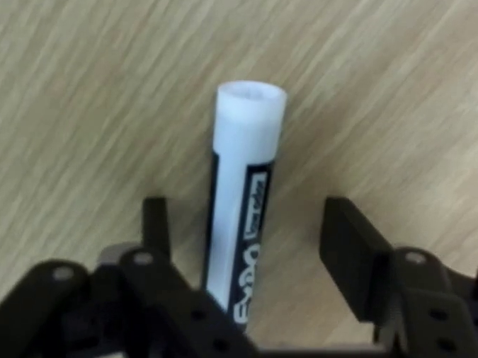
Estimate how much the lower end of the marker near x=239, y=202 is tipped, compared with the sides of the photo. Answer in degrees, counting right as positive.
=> -6
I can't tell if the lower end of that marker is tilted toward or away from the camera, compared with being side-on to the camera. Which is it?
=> Away.
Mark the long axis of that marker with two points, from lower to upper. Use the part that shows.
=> x=225, y=326 and x=253, y=81
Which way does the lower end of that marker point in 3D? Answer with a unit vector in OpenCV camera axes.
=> x=-0.10, y=0.90, z=0.42
